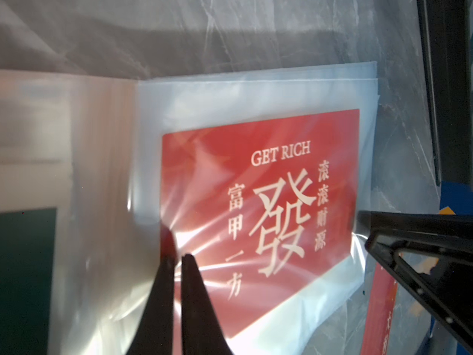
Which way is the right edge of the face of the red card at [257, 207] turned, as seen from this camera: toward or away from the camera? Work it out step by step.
Normal (right, down, forward): x=0.68, y=0.23, z=-0.70
Result: away
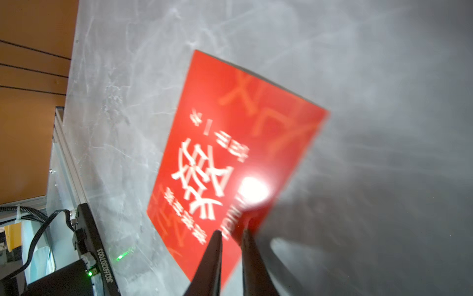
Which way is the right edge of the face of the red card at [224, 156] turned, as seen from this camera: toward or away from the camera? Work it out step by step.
Normal (right, down, forward): x=-0.53, y=0.07, z=-0.85
Result: toward
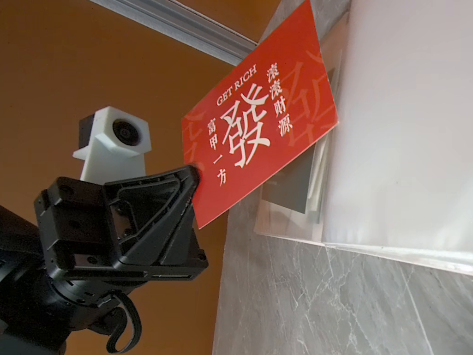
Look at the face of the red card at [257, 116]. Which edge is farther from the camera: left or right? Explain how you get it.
Normal (right, down, forward): x=-0.75, y=-0.27, z=-0.60
Result: left
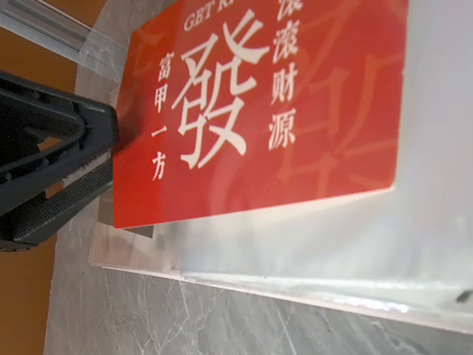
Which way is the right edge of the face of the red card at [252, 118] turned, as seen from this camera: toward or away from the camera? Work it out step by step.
Normal (right, down, forward): x=-0.69, y=-0.34, z=-0.64
Result: toward
